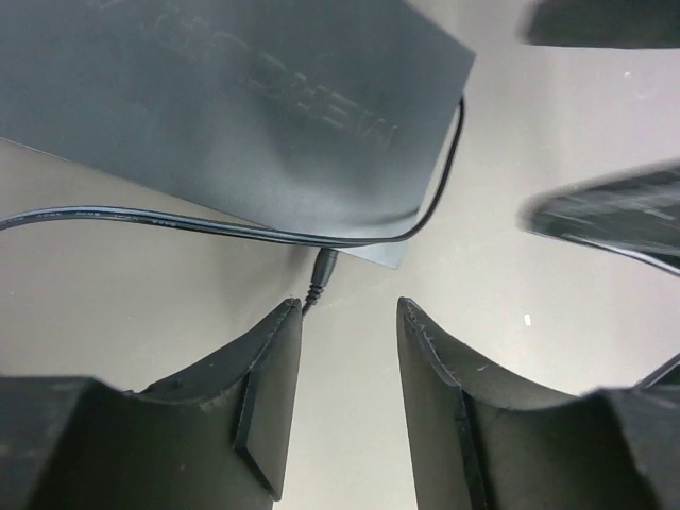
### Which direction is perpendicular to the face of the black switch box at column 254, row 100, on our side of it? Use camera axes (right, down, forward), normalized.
[0.44, 0.21, -0.87]

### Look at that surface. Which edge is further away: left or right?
right

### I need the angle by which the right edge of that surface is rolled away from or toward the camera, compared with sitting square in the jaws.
28 degrees away

